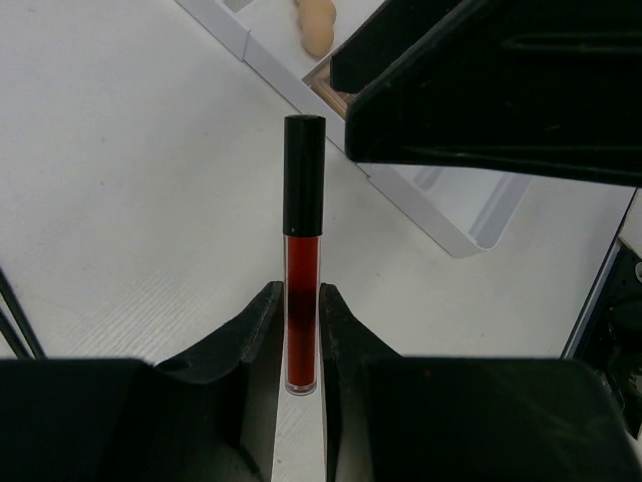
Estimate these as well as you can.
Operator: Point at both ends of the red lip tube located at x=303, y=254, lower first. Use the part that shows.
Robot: x=301, y=395 and x=304, y=115
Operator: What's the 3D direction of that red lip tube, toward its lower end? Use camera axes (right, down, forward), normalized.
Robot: x=-0.03, y=0.95, z=0.32
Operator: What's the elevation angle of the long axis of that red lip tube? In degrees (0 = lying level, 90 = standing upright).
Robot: 32°
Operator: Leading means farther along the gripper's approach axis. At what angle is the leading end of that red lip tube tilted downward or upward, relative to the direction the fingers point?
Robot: 59° up
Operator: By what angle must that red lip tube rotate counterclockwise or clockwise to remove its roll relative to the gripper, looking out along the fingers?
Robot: turn it 1° CCW
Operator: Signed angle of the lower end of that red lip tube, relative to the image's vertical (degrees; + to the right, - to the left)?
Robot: -1
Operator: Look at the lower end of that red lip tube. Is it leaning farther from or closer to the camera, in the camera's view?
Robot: farther
